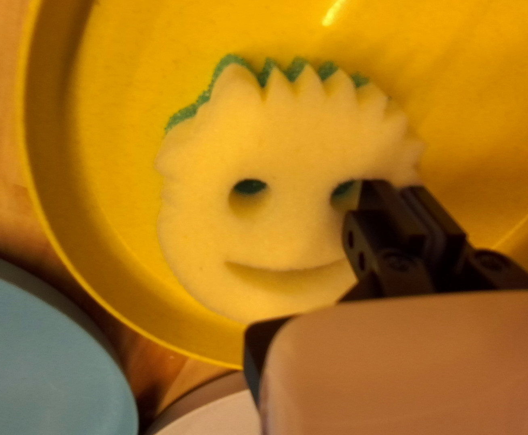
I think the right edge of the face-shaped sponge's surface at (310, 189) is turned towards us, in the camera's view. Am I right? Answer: no
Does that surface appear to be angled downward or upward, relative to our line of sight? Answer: downward
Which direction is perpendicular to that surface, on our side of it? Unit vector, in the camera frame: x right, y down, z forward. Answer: x=0.17, y=0.43, z=-0.88
